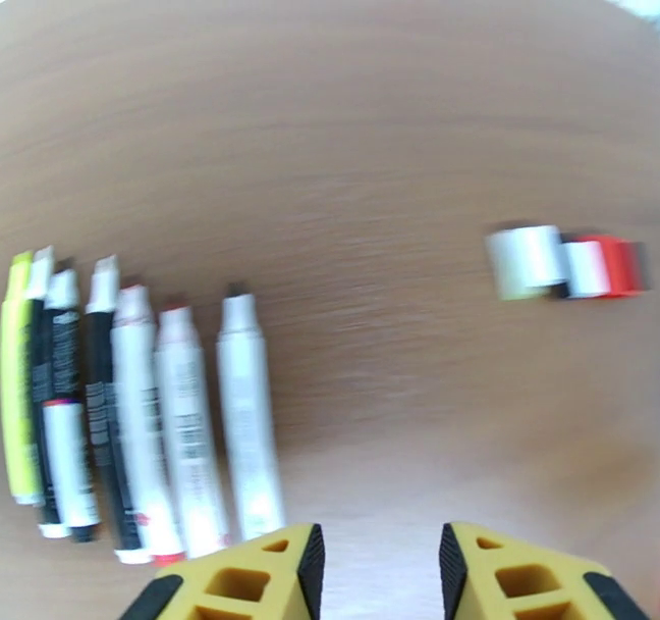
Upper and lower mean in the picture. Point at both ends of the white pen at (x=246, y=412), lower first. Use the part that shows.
(x=263, y=538) and (x=239, y=284)
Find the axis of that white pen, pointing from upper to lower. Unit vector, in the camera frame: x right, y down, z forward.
(0.09, 0.97, -0.24)
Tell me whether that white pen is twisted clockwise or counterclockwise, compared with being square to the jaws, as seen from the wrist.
CCW
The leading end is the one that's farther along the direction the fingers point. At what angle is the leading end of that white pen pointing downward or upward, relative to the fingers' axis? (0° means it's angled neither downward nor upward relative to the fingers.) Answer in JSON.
{"direction": "up", "degrees": 51}
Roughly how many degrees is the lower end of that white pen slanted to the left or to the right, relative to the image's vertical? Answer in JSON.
{"direction": "right", "degrees": 6}
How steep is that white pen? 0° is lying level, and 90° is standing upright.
1°
